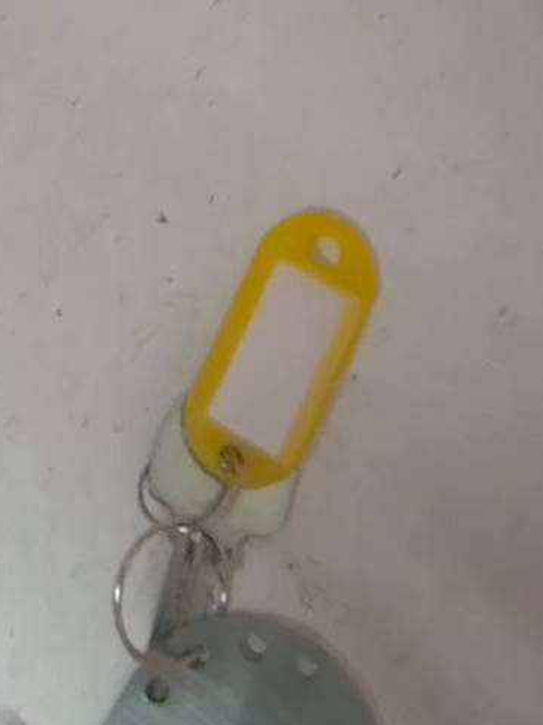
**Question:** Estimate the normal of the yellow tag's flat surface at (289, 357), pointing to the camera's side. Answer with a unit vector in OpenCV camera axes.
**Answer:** [0.13, -0.15, -0.98]

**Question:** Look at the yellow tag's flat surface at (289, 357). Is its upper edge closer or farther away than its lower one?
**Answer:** Farther away.

